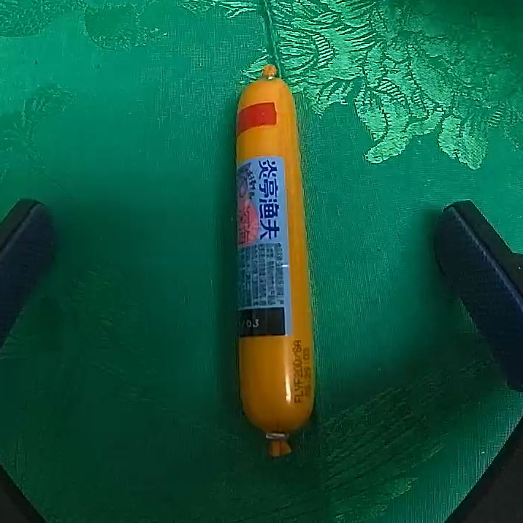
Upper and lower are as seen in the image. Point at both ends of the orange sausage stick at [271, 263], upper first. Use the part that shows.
[265, 65] and [273, 456]
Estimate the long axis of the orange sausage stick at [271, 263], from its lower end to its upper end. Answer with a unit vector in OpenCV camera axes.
[-0.02, -0.98, 0.19]
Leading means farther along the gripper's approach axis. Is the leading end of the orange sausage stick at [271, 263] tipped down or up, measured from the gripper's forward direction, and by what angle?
Up by 40 deg.
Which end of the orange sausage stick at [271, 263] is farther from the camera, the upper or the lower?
Upper.
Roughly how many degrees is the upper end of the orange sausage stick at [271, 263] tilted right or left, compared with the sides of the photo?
Left by 1 deg.
